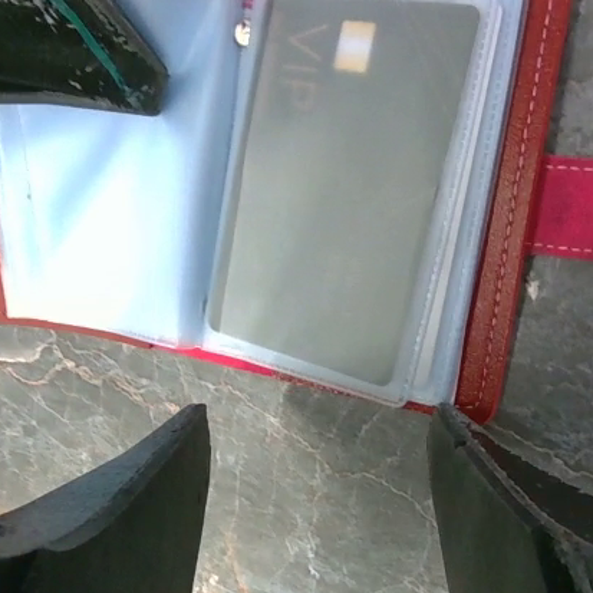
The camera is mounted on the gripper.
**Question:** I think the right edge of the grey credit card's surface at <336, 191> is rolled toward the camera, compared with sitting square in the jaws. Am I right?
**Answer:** Yes

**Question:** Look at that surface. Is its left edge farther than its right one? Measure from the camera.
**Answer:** Yes

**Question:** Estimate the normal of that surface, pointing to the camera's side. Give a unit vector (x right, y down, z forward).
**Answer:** (-0.44, 0.05, -0.90)

